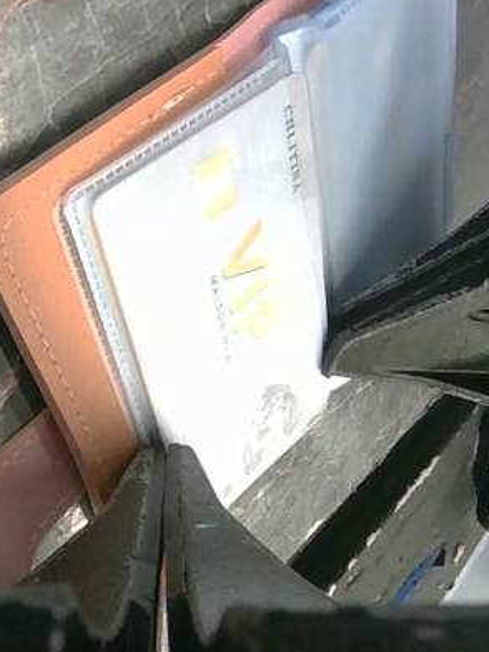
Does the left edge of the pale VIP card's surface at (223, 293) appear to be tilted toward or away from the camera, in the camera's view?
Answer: toward the camera
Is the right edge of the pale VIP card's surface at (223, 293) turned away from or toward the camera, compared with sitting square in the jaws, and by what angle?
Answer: 46 degrees away from the camera
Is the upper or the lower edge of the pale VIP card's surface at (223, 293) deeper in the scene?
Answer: the lower edge
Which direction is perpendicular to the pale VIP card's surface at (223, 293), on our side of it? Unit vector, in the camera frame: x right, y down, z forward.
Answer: x=0.79, y=0.26, z=-0.56
